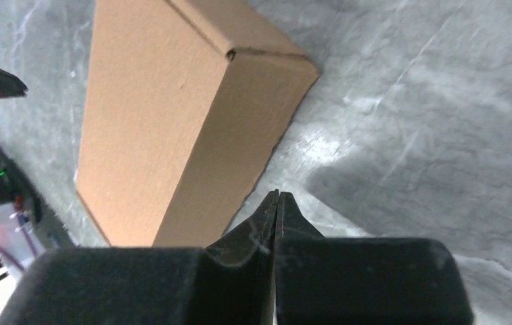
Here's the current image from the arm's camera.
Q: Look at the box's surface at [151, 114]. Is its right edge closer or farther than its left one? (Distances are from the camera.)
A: closer
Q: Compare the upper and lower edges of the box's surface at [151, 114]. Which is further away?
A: the lower edge
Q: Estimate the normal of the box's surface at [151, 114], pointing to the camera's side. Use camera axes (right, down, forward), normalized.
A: [-0.65, 0.24, -0.73]
